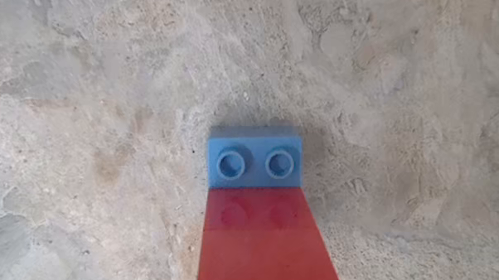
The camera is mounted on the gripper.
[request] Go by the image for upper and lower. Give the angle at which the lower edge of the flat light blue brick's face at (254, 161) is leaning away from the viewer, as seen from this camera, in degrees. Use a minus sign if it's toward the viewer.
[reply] 13
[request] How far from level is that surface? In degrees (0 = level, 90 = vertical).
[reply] 2°
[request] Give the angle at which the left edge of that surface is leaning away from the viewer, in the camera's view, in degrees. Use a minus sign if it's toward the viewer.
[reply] -1
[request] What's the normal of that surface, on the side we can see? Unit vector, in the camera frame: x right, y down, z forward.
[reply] [0.01, 0.19, -0.98]
